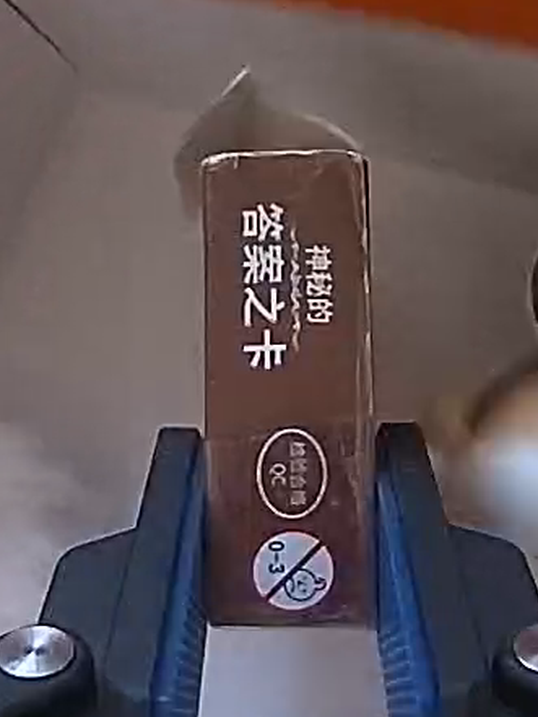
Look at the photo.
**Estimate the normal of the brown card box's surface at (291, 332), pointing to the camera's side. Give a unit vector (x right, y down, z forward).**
[-0.05, -0.10, -0.99]

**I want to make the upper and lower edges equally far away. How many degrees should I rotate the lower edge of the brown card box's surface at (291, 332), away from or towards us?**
turn it 8 degrees away from us

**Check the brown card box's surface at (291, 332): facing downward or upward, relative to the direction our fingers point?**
up

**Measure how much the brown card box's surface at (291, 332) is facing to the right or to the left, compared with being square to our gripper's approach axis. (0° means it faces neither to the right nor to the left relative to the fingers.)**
3 degrees left

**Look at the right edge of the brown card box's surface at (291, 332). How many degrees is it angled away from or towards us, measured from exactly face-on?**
2 degrees towards

